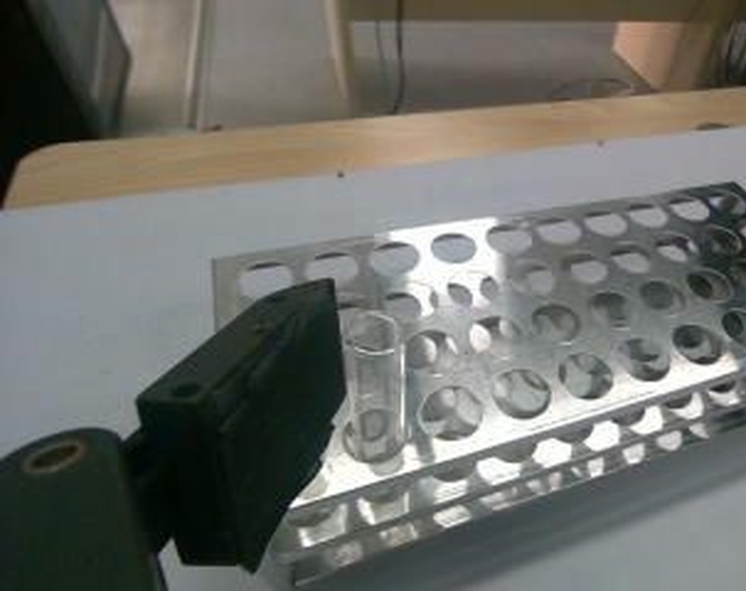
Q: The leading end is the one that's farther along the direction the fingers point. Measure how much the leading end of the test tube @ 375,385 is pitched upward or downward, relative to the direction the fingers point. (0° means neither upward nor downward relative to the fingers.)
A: 33° upward
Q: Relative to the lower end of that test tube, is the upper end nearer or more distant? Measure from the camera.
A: more distant
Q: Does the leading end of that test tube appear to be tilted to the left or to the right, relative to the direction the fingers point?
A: to the left
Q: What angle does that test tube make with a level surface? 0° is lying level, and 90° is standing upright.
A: 2°
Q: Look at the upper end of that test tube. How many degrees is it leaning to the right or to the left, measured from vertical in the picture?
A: 2° to the left
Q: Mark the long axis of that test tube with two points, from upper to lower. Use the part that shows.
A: 373,311 and 378,462
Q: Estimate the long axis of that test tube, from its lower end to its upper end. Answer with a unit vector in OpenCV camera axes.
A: (-0.02, -0.76, 0.65)
